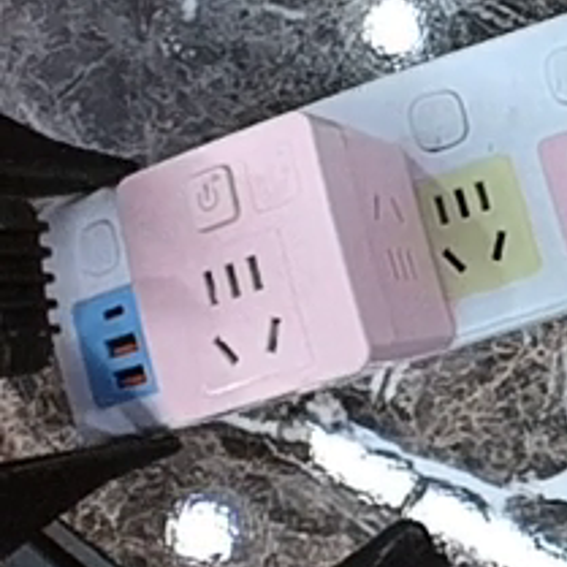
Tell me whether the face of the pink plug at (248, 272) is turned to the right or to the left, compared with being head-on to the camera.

Left

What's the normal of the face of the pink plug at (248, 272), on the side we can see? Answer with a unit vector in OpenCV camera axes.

x=-0.49, y=-0.02, z=-0.87

